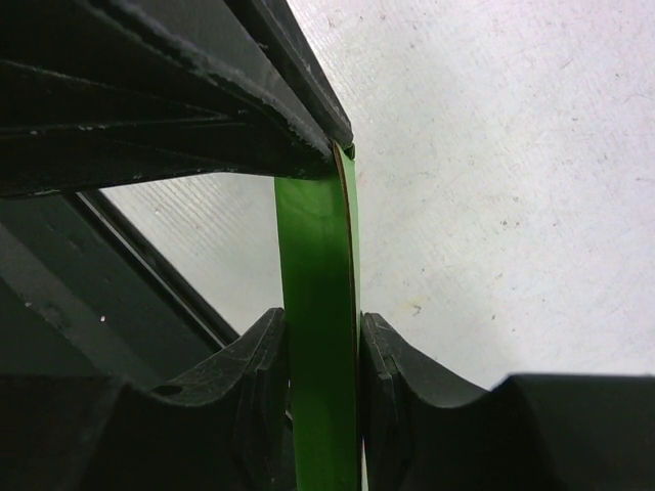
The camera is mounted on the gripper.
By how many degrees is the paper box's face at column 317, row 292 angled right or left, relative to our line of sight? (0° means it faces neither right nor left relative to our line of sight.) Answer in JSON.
{"direction": "left", "degrees": 17}

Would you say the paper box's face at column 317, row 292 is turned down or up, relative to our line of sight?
Down

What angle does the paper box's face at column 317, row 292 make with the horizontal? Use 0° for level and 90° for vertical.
24 degrees

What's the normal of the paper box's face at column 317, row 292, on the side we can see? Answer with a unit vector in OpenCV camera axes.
x=-0.25, y=0.20, z=-0.95

